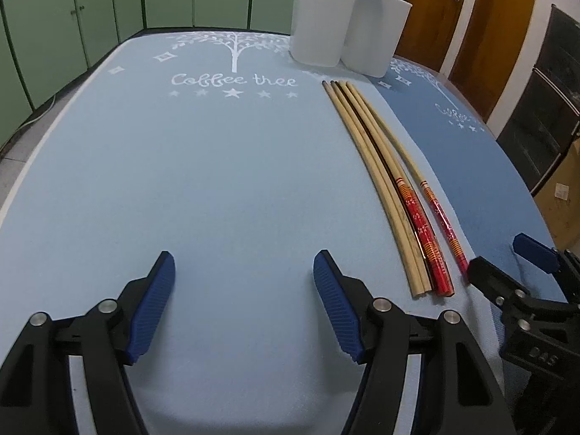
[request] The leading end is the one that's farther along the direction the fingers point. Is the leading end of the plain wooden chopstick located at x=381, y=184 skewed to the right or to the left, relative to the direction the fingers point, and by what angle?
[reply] 2 deg left
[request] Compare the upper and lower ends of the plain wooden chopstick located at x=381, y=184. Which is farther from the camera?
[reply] Upper
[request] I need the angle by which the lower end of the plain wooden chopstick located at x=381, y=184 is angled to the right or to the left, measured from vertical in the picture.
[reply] 24 deg right
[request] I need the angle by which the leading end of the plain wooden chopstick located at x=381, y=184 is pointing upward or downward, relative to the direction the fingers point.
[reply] 35 deg up
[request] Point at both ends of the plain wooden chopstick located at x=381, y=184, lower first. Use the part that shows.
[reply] x=420, y=295 and x=325, y=80
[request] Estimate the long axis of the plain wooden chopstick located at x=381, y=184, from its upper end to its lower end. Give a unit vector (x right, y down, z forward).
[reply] x=0.14, y=0.84, z=-0.53
